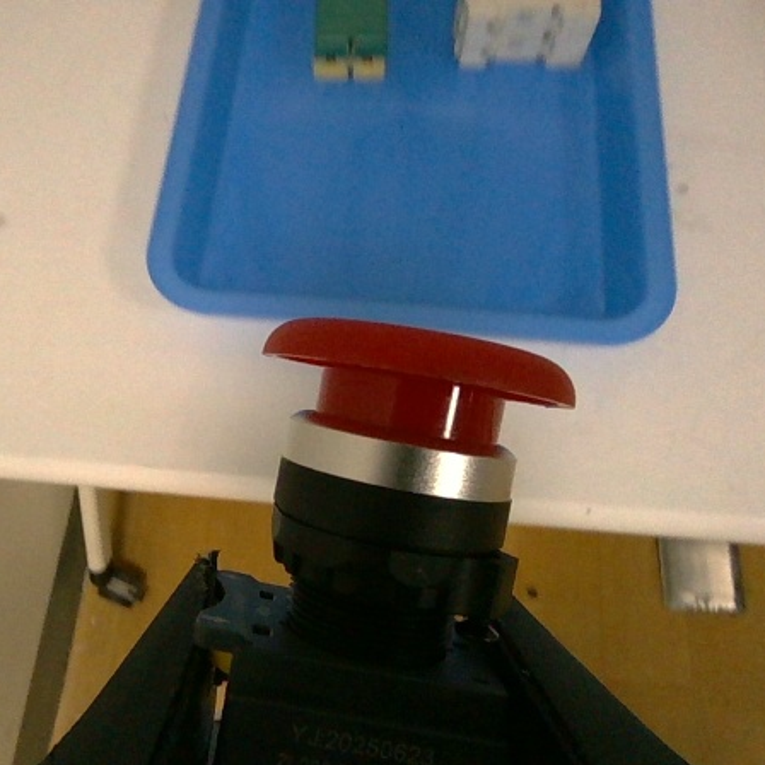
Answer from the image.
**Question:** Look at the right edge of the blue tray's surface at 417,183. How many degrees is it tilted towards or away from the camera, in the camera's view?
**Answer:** away by 6°

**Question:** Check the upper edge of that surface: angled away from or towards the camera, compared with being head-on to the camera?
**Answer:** away

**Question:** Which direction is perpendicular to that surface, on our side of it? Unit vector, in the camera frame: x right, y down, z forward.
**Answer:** (0.05, -0.37, -0.93)

